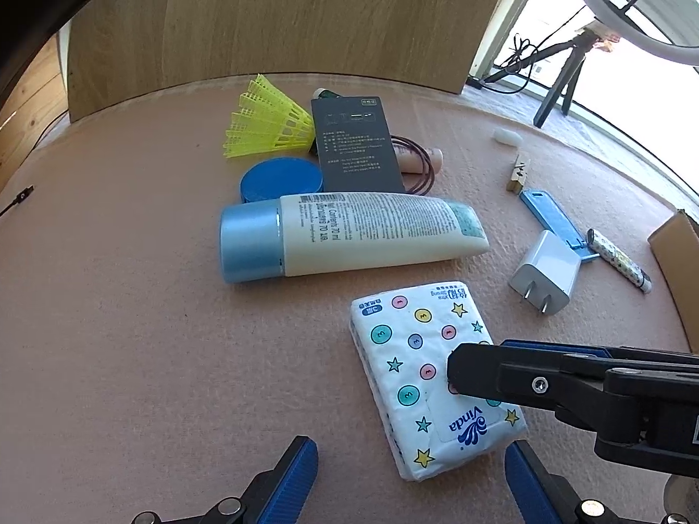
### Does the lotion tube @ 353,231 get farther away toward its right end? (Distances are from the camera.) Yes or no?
yes

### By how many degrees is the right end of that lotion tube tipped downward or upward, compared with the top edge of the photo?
upward by 3 deg

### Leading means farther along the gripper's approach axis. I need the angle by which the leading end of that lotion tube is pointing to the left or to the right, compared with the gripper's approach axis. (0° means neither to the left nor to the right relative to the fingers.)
to the right by 65 deg

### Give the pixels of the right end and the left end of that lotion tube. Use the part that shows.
489,231 and 219,247

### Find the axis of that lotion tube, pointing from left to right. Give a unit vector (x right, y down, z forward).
[0.96, -0.08, 0.25]

